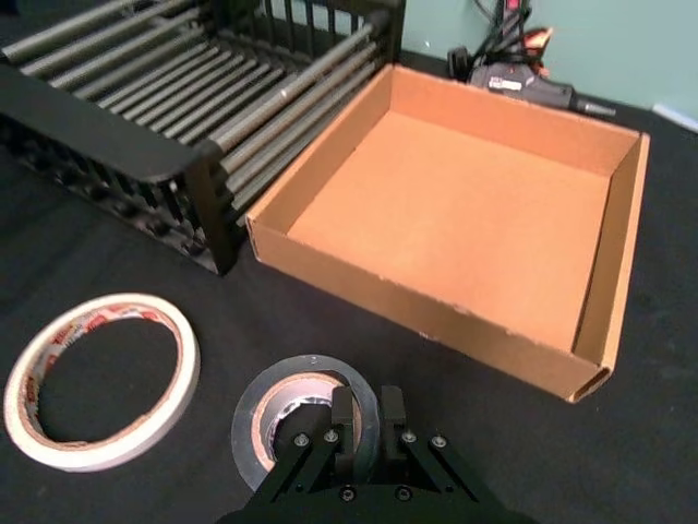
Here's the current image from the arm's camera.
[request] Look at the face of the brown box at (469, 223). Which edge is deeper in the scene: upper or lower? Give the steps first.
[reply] Normal (right, down, forward): [0.00, -0.62, -0.78]
Result: Upper.
